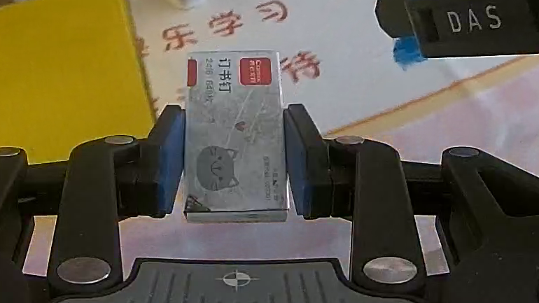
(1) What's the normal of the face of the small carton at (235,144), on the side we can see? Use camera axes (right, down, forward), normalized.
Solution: [-0.02, -0.27, -0.96]
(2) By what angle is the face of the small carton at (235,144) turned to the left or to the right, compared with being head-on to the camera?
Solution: 5 degrees to the left
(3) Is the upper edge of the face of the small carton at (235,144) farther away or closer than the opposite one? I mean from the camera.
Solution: Farther away
